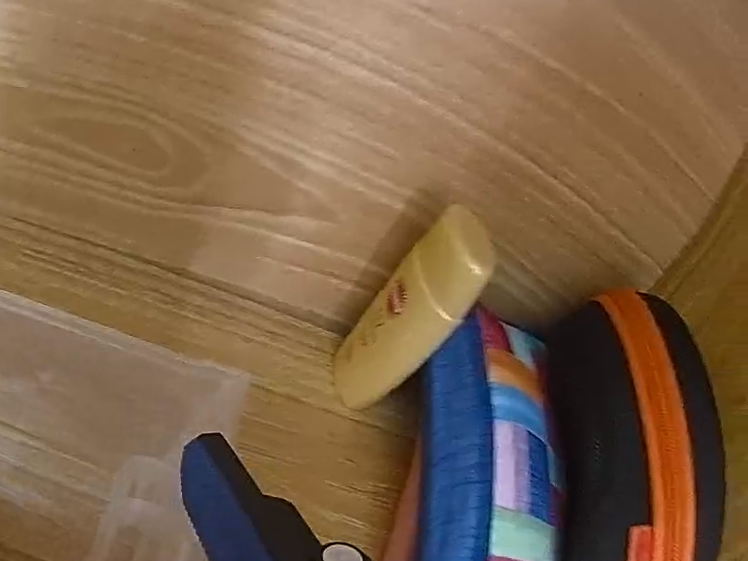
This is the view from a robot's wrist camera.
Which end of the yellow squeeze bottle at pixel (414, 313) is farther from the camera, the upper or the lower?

lower

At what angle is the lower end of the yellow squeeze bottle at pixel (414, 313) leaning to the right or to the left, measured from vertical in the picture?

left by 39°

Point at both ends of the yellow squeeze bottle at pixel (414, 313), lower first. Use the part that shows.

(339, 398) and (482, 221)

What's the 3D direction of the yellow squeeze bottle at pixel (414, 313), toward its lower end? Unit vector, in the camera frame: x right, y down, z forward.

(-0.51, 0.66, 0.55)

